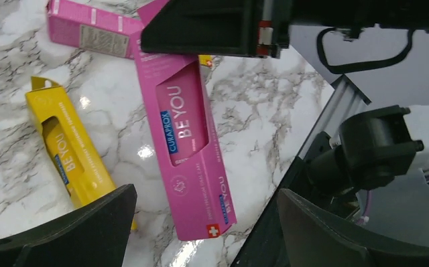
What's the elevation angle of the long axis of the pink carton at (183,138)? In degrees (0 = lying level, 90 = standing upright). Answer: 15 degrees
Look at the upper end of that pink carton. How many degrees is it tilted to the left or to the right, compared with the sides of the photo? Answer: 13 degrees to the left
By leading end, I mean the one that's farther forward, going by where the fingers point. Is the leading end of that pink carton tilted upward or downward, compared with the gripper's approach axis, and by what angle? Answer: 39 degrees upward
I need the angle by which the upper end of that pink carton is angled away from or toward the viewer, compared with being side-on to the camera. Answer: 9 degrees away from the viewer
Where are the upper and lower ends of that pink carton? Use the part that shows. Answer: (157,28) and (207,239)
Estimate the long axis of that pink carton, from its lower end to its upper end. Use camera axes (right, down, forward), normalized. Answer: x=-0.23, y=-0.96, z=0.12
